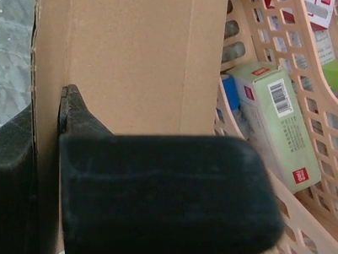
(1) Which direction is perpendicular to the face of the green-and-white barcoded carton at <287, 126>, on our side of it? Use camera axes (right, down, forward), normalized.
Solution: (0.28, 0.30, -0.91)
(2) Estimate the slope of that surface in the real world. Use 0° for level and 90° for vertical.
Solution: 2°.
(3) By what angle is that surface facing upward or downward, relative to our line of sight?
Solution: Downward by 19°.
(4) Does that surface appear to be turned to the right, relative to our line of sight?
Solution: Yes.
